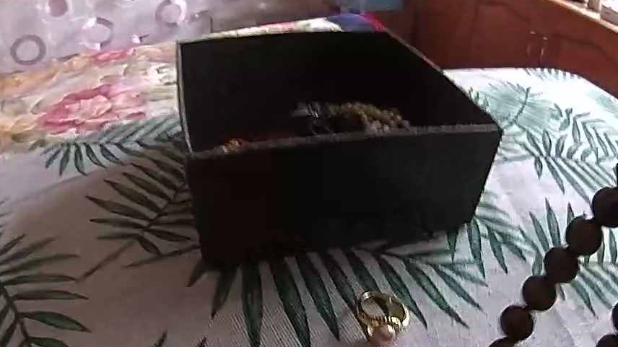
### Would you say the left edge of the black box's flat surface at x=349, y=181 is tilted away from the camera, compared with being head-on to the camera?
no

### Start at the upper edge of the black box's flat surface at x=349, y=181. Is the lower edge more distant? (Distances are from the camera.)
yes

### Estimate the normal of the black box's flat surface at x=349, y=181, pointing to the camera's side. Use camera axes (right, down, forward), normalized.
(0.27, 0.58, -0.77)

